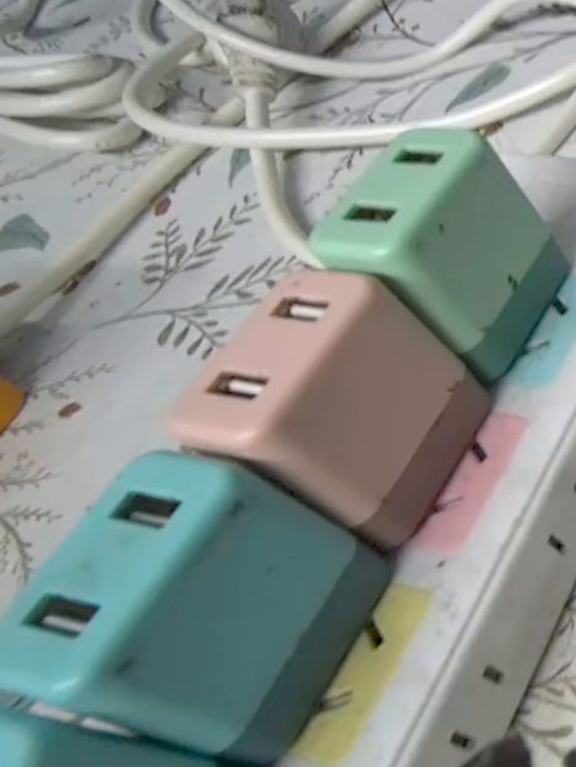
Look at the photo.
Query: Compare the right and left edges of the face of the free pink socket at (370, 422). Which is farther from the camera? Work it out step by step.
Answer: Normal (right, down, forward): [0.60, 0.14, -0.79]
Result: right
